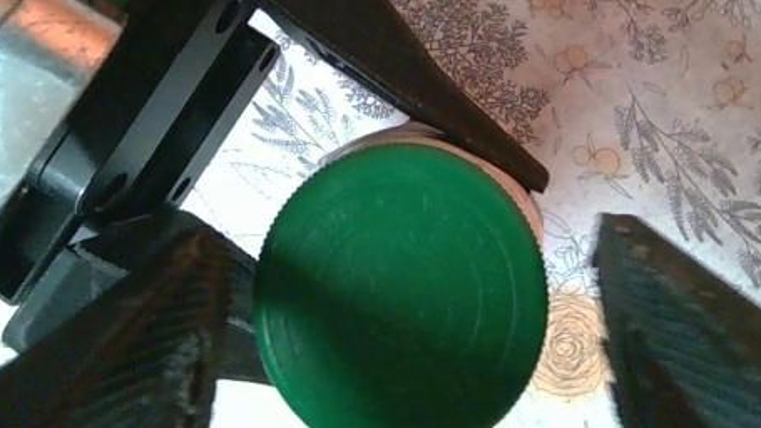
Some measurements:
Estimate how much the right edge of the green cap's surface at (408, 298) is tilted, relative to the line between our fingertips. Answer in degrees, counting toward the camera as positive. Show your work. Normal (right, down, forward): [-0.15, 0.08, -0.99]
Line between the fingertips: [1.00, -0.01, -0.04]
Result: 6
